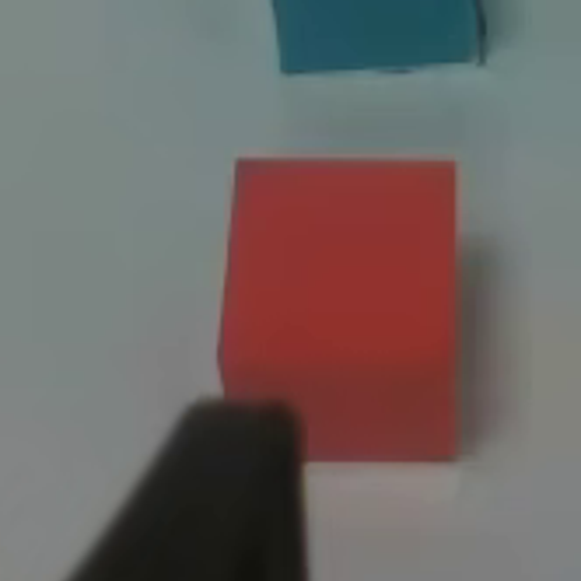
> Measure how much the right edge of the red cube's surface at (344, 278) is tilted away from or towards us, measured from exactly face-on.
towards by 3 degrees
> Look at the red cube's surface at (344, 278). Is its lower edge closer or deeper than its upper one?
closer
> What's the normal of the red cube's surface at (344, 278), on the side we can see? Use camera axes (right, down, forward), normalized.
(-0.06, -0.44, -0.90)
